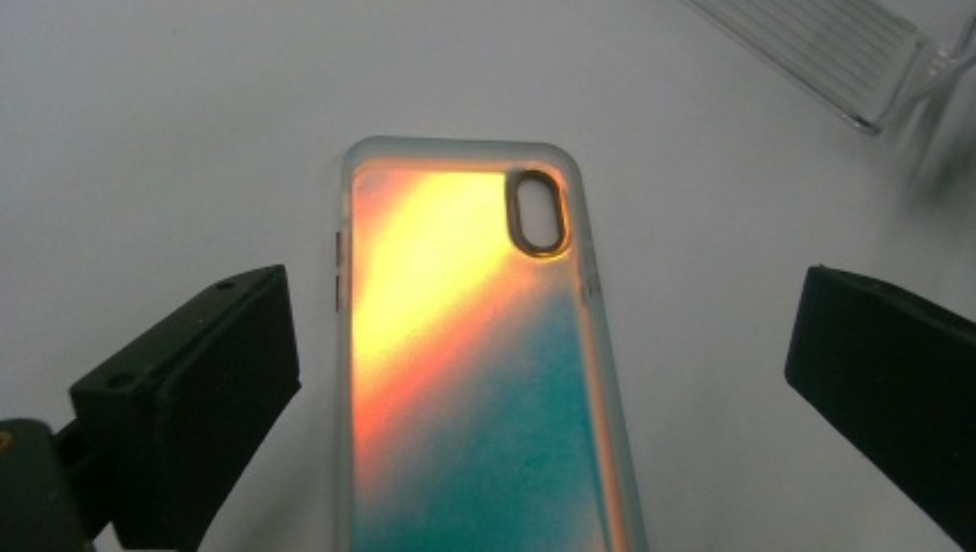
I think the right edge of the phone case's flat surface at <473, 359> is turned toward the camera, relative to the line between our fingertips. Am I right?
no
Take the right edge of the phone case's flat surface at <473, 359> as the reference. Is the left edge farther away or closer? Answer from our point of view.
closer
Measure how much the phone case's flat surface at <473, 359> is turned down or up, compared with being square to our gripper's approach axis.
up by 41 deg
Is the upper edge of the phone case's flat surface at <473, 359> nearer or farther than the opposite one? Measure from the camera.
farther
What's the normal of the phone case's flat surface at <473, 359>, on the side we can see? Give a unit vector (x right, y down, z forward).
[0.20, -0.40, -0.90]
